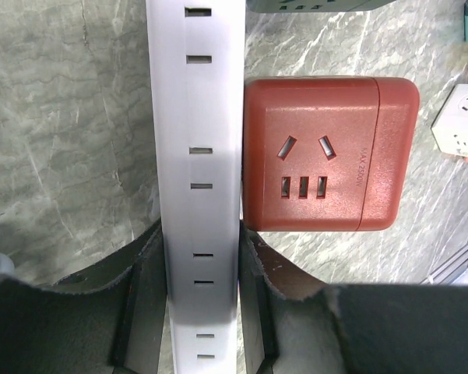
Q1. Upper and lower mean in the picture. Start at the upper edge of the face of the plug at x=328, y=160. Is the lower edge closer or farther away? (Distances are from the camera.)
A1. farther away

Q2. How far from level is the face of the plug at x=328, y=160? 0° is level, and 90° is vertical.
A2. 33°

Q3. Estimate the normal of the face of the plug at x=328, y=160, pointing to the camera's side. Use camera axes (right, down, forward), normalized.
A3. (0.05, 0.33, -0.94)

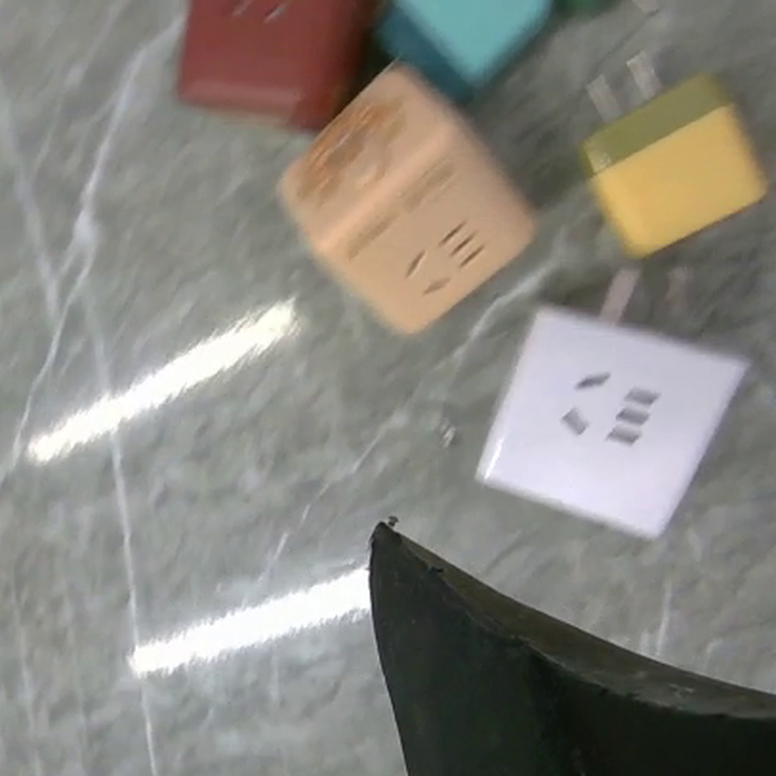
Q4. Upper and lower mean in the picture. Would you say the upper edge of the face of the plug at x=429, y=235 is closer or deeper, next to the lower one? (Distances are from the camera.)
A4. closer

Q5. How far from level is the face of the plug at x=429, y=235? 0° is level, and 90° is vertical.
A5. 42°

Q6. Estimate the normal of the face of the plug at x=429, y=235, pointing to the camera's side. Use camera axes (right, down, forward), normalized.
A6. (0.32, 0.62, -0.72)

